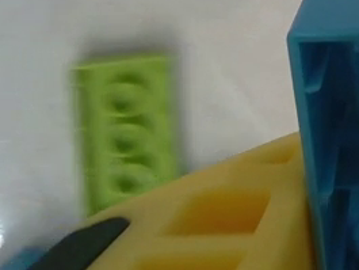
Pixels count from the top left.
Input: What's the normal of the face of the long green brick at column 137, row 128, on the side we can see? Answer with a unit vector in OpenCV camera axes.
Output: x=0.05, y=0.39, z=-0.92
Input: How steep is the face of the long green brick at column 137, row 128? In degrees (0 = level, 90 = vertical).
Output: 0 degrees
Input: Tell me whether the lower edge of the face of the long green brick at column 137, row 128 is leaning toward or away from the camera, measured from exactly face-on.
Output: Away
